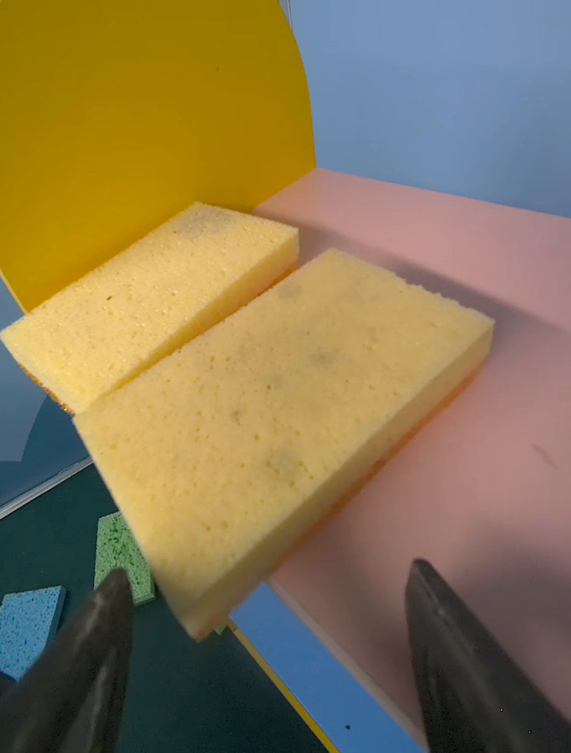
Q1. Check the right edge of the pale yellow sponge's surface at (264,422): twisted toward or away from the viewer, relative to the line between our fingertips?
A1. toward

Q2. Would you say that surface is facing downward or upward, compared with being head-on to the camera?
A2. up

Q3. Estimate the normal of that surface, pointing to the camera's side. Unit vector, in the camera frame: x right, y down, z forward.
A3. [-0.12, -0.67, -0.73]

